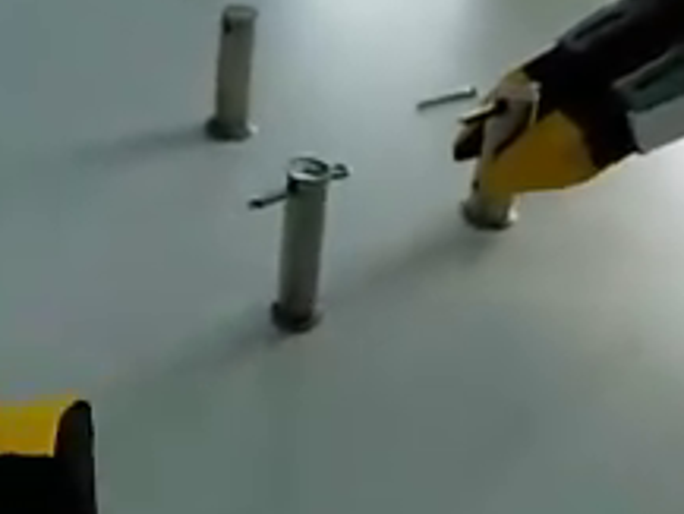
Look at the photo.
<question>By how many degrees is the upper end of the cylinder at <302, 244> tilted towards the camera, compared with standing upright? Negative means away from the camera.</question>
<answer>1</answer>
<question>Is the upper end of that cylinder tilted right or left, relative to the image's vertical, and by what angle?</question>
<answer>right by 4 deg</answer>
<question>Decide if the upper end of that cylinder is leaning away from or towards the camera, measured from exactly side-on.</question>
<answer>towards</answer>
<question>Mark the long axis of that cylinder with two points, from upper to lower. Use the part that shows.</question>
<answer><309, 158> and <296, 330></answer>
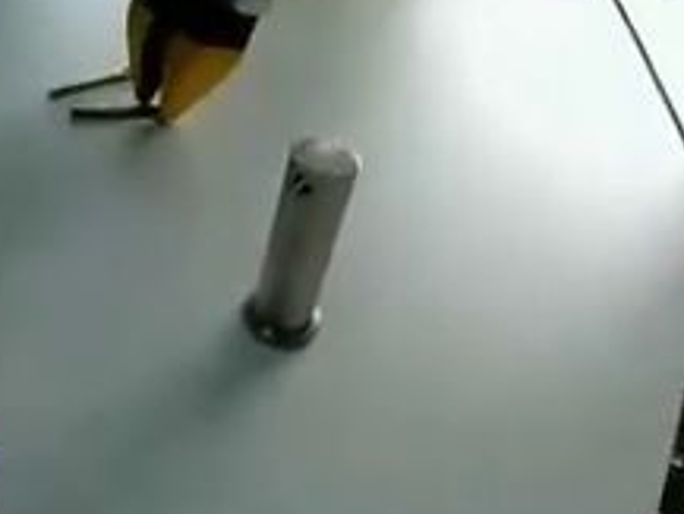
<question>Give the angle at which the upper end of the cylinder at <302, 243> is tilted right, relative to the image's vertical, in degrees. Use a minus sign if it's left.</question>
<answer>16</answer>
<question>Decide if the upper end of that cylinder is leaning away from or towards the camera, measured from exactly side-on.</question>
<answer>towards</answer>
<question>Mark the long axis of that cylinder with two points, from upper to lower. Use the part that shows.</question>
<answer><331, 141> and <273, 345></answer>
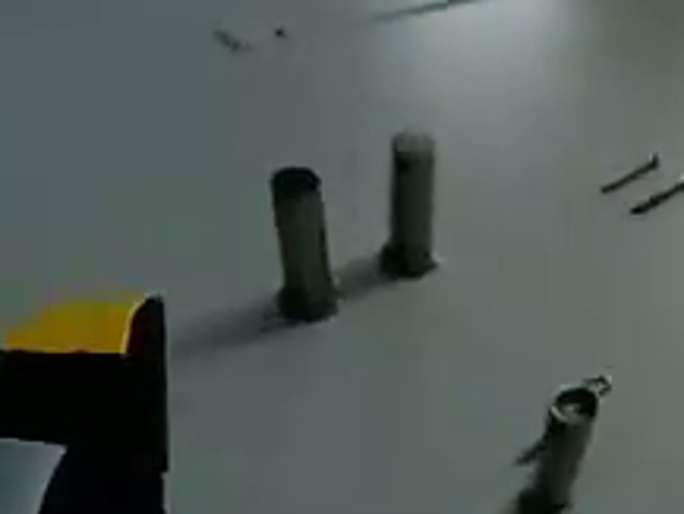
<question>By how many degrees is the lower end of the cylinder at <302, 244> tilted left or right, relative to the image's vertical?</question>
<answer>right by 7 deg</answer>
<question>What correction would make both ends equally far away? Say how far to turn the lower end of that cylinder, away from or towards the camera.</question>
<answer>turn it towards the camera by 39 deg</answer>
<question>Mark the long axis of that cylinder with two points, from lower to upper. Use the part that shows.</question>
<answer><313, 320> and <294, 168></answer>
